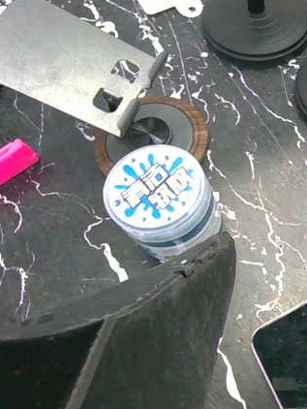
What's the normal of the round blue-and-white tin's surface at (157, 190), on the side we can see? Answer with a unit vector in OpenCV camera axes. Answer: x=-0.29, y=-0.39, z=-0.87
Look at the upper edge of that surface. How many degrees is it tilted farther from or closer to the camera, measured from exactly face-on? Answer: 26 degrees farther
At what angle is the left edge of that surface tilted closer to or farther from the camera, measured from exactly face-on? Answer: 18 degrees farther
